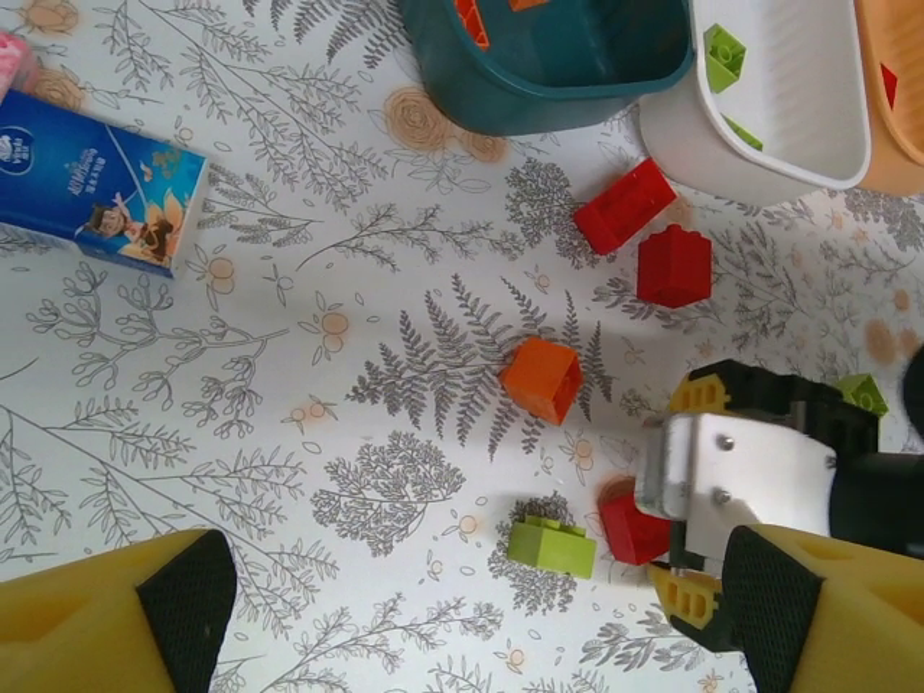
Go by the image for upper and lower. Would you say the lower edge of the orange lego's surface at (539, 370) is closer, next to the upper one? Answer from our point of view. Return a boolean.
True
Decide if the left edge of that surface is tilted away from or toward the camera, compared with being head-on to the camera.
Away
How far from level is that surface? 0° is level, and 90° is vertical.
46°
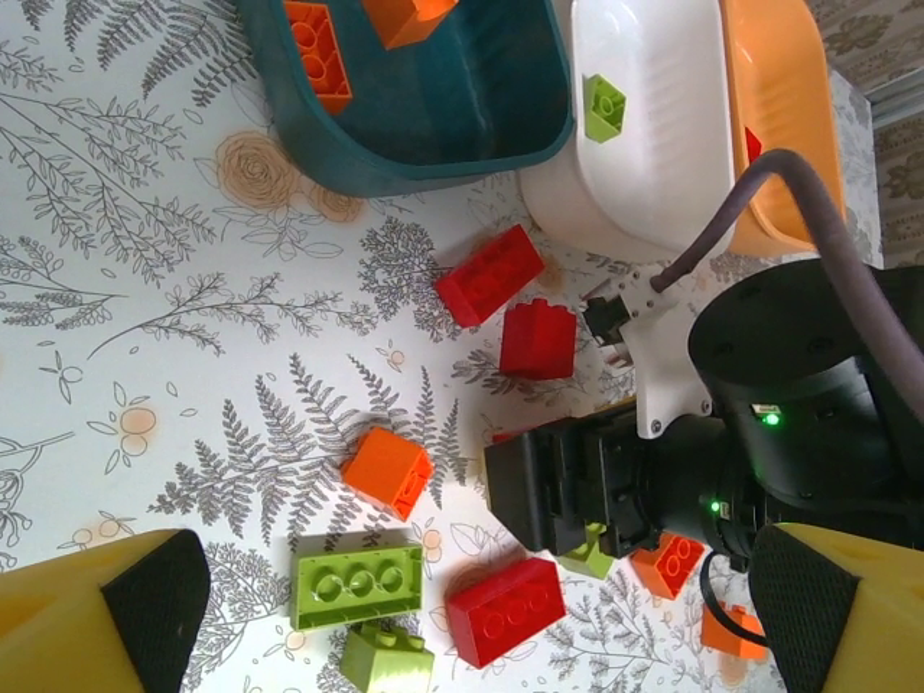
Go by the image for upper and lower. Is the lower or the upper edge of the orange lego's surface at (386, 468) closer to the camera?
Lower
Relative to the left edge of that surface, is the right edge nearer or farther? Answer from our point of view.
Nearer
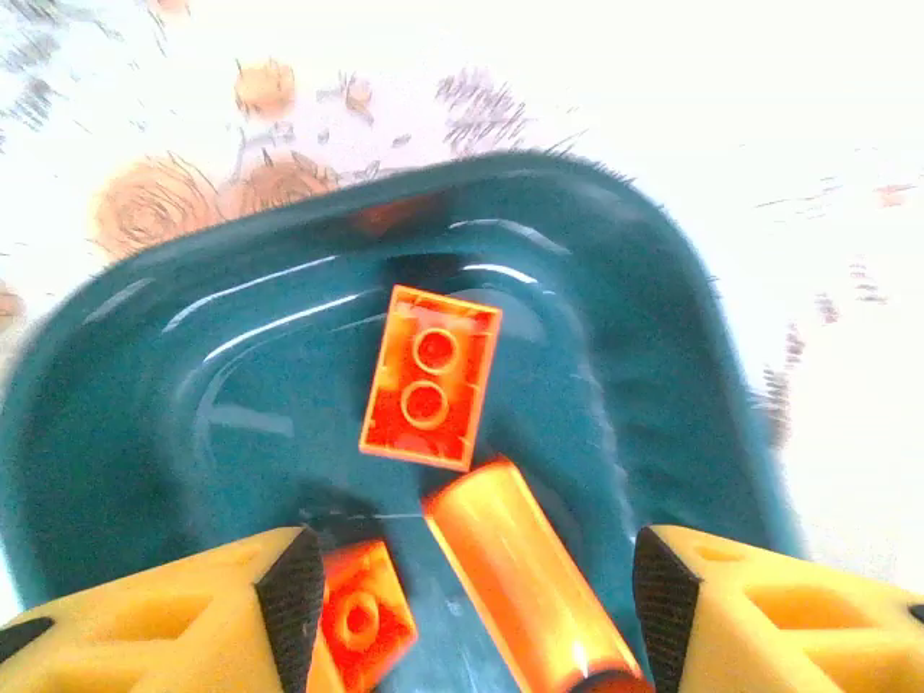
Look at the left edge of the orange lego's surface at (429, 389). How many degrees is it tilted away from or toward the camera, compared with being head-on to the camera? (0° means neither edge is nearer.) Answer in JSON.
{"direction": "toward", "degrees": 4}
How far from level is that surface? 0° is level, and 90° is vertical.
2°
